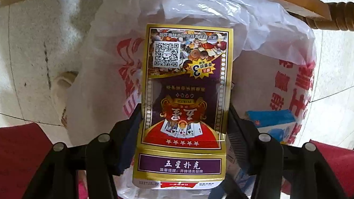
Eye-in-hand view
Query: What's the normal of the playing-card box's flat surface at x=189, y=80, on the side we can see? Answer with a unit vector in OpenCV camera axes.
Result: x=-0.05, y=0.16, z=-0.99
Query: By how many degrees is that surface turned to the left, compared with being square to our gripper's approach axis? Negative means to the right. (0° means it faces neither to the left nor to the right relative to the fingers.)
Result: 1
